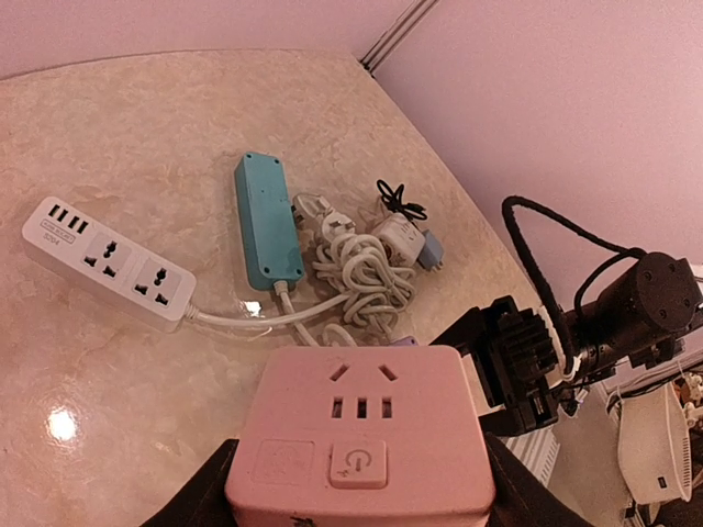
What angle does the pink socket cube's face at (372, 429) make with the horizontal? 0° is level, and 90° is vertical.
44 degrees
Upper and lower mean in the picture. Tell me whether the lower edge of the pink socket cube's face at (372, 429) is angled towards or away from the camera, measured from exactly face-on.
towards
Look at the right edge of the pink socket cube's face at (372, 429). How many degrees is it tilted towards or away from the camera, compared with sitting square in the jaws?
0 degrees
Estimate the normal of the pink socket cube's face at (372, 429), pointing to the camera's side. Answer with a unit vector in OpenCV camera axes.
(-0.02, -0.88, -0.48)
